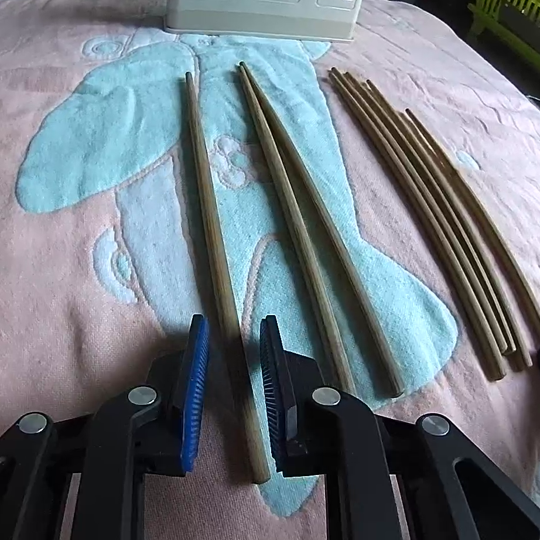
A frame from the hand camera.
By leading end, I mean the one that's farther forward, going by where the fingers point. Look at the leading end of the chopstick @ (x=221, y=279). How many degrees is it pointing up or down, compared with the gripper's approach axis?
39° up
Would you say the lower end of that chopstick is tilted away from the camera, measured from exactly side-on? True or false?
false
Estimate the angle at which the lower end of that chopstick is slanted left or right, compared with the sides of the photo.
10° right
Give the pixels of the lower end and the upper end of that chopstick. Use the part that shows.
(x=261, y=483) and (x=187, y=72)
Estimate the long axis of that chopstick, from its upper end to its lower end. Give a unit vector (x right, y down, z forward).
(0.22, 0.86, -0.47)
